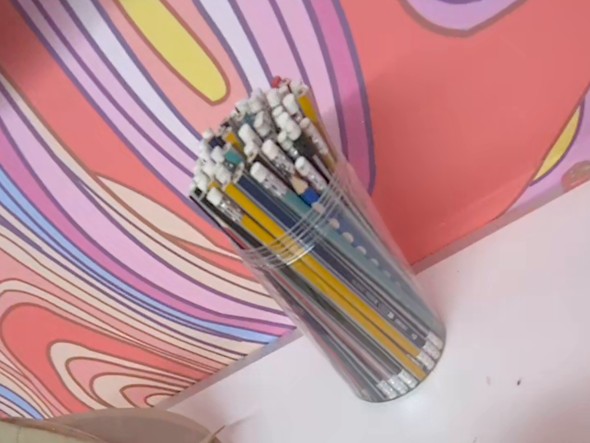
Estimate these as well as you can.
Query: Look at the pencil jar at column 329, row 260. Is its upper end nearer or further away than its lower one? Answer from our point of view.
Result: Nearer.
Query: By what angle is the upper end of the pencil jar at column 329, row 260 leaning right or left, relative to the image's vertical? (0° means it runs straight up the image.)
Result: 36° left.
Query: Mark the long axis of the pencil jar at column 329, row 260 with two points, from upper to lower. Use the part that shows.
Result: column 226, row 117 and column 419, row 383
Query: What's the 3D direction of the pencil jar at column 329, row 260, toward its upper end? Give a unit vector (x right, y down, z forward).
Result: [-0.59, -0.69, -0.42]
